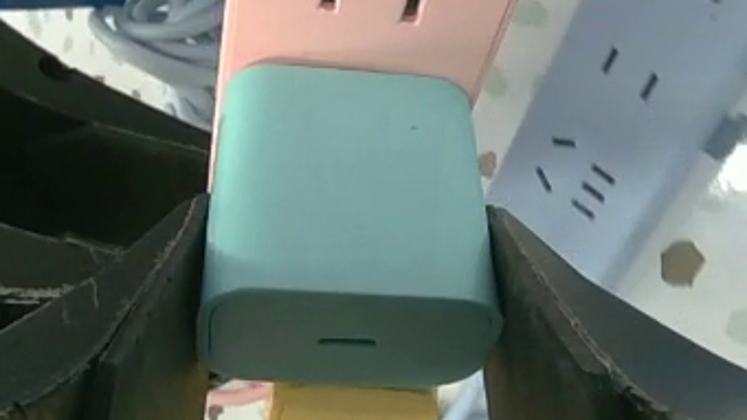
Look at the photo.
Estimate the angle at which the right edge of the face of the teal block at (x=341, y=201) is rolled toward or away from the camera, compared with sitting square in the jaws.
7° away from the camera
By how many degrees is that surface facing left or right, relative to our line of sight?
7° right
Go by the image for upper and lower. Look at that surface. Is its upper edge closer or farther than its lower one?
farther
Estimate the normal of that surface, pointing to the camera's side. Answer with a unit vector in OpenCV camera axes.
x=0.13, y=-0.58, z=-0.81
